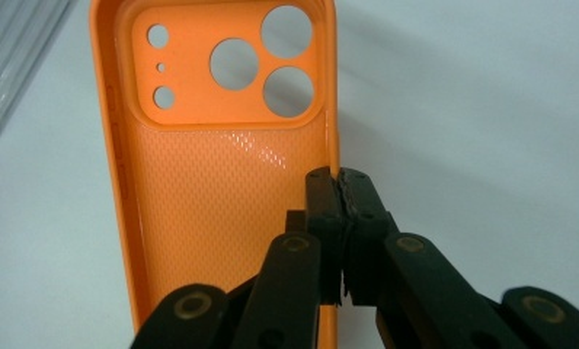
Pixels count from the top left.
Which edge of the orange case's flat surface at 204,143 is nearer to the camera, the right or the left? The right edge.
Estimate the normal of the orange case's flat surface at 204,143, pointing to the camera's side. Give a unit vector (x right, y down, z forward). (-0.09, 0.19, -0.98)
